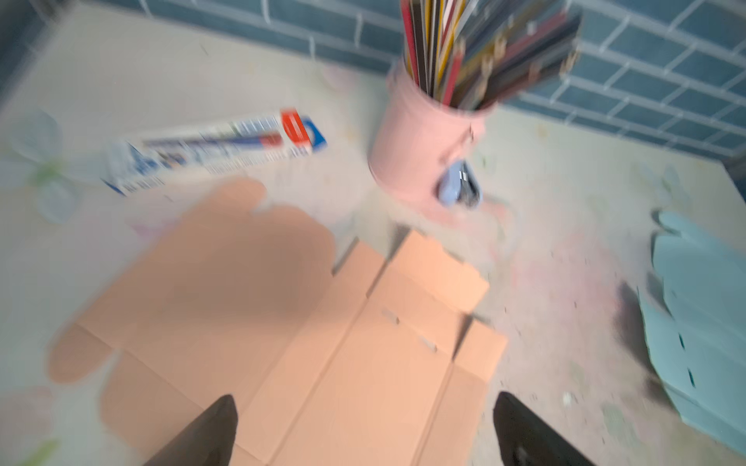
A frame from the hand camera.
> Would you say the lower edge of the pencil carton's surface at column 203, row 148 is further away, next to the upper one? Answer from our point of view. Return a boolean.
False
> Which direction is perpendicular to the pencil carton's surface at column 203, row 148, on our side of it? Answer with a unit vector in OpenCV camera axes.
(0.27, -0.40, -0.88)
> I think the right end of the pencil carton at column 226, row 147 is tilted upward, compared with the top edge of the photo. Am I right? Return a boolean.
True
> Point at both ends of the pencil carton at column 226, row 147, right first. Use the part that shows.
column 322, row 127 and column 100, row 174
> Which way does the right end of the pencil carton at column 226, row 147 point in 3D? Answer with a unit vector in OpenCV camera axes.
(0.86, -0.31, 0.41)
